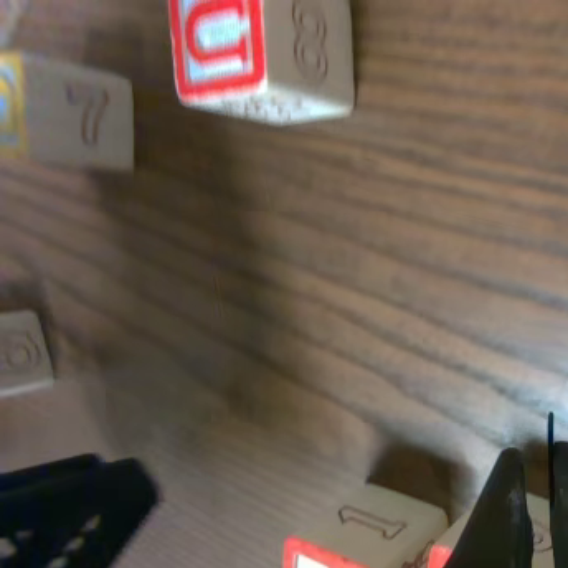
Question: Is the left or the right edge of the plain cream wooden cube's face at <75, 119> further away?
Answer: Right

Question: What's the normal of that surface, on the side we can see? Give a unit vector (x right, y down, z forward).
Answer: (0.68, 0.11, -0.72)

